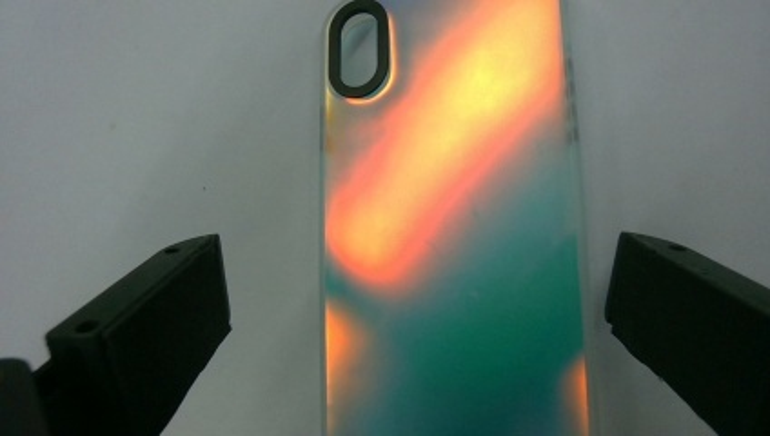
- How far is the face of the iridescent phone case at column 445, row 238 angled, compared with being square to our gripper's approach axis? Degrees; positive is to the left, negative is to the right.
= 15
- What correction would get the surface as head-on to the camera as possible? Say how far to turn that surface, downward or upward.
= turn it 3° downward
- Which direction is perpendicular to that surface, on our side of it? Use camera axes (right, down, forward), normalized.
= (-0.24, -0.10, -0.96)
